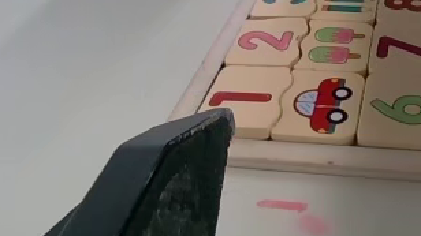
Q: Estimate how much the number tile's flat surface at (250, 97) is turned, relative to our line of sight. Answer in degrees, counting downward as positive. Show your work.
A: Normal (right, down, forward): [-0.18, -0.76, -0.63]
Result: -52
